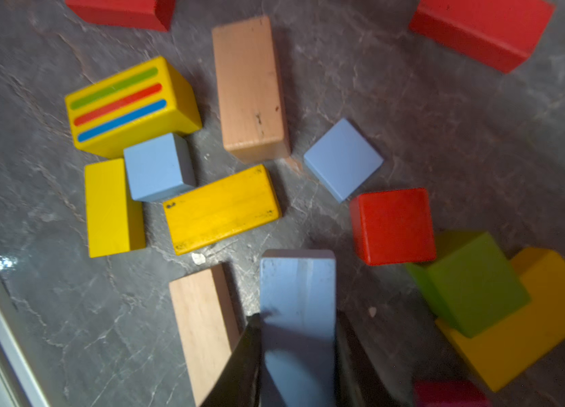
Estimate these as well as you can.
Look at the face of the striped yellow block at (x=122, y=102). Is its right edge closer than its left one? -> Yes
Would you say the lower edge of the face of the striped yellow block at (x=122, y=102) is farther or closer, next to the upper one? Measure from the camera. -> Closer
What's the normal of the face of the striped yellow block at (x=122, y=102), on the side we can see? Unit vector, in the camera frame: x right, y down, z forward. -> x=-0.14, y=-0.08, z=-0.99
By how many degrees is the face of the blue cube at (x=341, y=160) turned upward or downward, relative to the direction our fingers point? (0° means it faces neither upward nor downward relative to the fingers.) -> 32° upward
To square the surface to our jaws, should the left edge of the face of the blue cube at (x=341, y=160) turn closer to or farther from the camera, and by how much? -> Turn it 5° closer to the camera
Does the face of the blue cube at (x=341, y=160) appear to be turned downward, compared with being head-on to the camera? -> No
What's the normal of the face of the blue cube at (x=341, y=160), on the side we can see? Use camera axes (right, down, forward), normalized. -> x=-0.14, y=-0.08, z=-0.99
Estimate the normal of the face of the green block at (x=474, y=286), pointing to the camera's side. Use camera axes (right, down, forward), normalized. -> x=-0.14, y=-0.07, z=-0.99
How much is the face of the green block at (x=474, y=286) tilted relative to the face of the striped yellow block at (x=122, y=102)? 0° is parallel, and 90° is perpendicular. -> 1°
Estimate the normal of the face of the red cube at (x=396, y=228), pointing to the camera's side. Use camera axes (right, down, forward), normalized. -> x=-0.15, y=-0.11, z=-0.98
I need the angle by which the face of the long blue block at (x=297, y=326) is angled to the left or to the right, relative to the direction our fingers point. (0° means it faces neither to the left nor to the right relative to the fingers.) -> 3° to the left
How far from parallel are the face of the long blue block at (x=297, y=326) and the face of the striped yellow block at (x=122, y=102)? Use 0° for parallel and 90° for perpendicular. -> 3°
